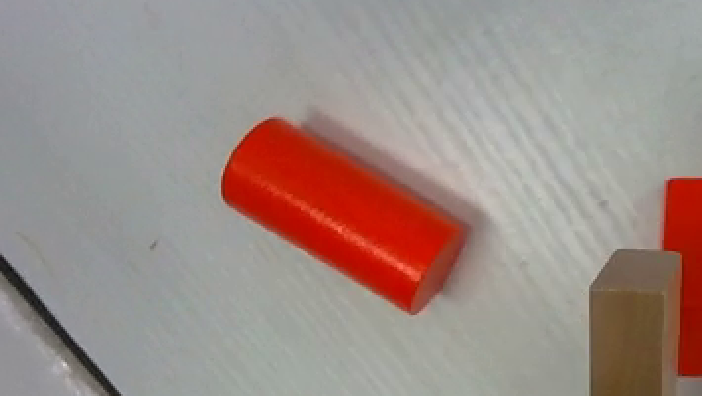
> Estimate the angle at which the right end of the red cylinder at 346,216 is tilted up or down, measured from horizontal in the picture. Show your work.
Ends: right 447,275; left 234,151
Result: down by 30°
